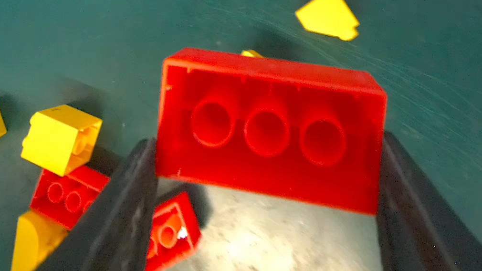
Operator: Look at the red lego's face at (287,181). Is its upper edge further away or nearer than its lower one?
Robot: nearer
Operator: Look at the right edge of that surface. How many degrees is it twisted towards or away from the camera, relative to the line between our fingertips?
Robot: 4 deg towards
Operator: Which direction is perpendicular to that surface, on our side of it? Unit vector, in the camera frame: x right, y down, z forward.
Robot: [-0.09, 0.33, -0.94]
